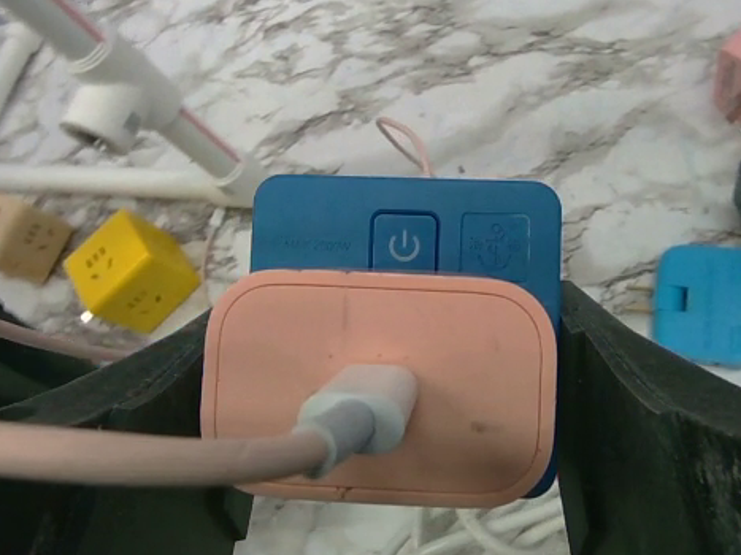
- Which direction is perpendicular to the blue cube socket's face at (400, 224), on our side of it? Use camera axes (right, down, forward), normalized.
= [-0.12, -0.04, -0.99]
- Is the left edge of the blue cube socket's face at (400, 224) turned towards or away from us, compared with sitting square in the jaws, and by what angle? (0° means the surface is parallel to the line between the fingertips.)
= Away by 1°
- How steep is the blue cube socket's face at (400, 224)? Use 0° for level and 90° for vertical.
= 25°
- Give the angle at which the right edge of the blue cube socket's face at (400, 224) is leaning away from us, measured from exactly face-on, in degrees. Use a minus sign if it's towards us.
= -4
